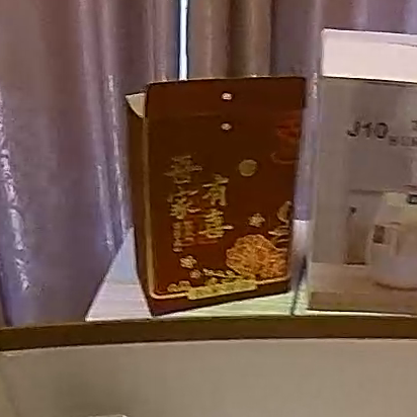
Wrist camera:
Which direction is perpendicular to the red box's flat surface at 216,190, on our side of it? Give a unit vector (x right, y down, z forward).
(0.17, 0.40, -0.90)
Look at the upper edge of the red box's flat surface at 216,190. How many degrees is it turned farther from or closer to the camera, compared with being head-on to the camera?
23 degrees closer
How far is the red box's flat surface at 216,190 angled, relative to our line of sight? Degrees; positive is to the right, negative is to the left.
11
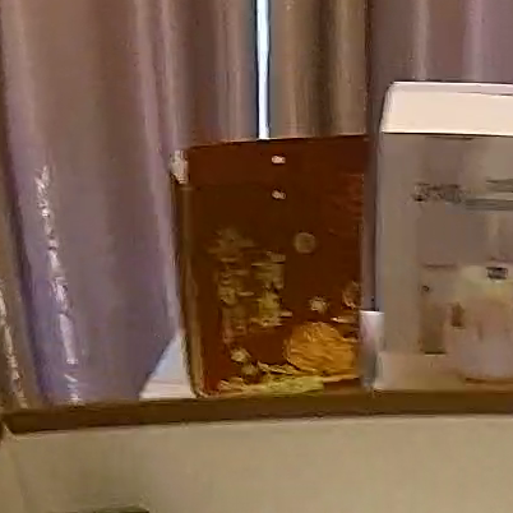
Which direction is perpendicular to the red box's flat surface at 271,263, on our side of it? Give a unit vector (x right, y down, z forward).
(0.11, 0.33, -0.94)
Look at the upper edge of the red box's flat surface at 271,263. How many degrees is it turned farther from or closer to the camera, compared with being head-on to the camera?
20 degrees closer
